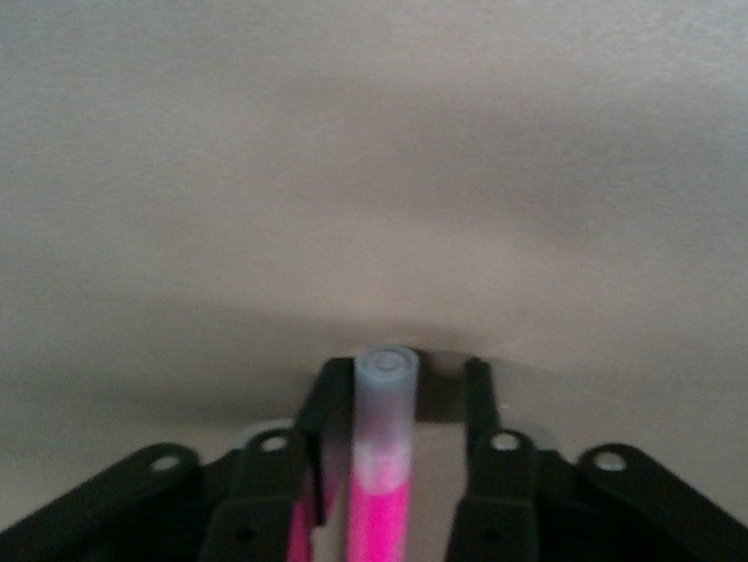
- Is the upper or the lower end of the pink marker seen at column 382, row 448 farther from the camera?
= The lower end
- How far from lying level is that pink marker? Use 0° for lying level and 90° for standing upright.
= 2 deg
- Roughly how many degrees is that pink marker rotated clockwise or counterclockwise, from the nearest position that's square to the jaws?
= Clockwise by 5 deg
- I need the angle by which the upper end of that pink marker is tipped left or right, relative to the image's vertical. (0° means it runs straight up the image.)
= Right by 3 deg
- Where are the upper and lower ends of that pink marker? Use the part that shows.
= column 387, row 347 and column 377, row 561
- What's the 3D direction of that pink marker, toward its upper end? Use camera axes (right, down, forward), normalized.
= x=0.03, y=-0.91, z=-0.42
